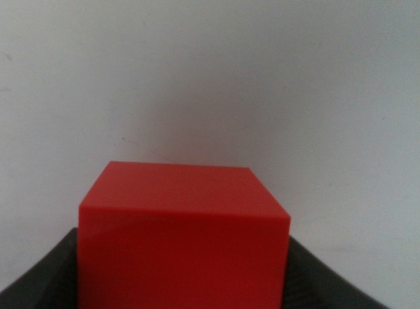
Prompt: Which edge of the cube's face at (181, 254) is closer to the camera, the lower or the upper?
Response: Upper

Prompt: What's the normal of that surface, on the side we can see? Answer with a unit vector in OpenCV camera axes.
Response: [0.12, 0.13, -0.98]

